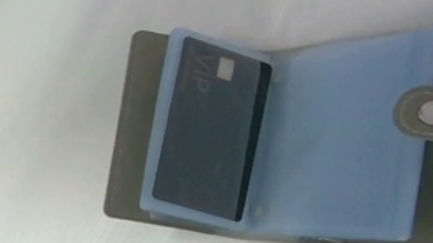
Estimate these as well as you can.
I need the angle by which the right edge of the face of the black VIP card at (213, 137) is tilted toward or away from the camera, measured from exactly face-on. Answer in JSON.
{"direction": "away", "degrees": 40}
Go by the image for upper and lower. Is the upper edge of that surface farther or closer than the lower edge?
Farther
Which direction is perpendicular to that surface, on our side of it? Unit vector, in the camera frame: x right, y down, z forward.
(0.64, -0.14, -0.76)
